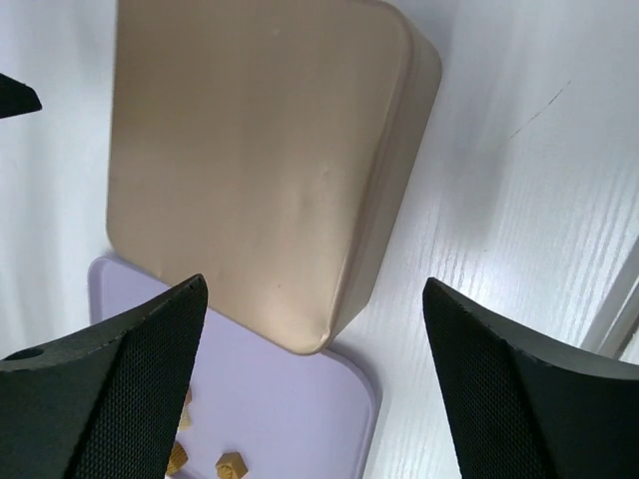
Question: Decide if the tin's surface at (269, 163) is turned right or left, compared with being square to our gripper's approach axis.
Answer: Left

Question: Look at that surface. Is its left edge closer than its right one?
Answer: No

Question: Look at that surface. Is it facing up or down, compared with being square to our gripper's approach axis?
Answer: Up

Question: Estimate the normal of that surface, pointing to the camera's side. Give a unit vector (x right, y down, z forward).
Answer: (-0.45, 0.22, -0.87)

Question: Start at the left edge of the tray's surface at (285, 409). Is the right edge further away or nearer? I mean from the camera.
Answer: Nearer

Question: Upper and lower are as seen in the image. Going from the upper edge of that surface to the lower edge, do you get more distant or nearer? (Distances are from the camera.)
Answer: More distant

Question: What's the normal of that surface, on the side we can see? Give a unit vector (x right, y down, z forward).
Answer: (-0.46, 0.22, -0.86)

